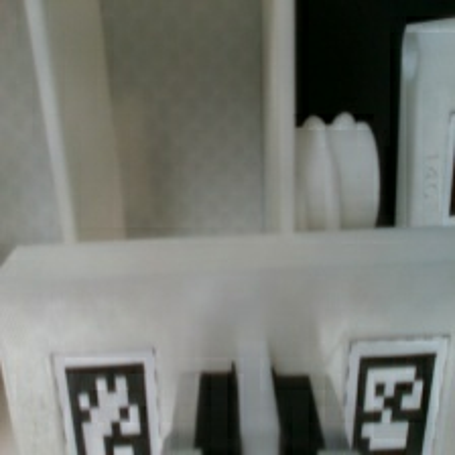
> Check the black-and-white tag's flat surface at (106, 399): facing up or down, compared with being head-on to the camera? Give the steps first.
Normal (right, down, forward): (0.01, 0.36, -0.93)
Result: Down
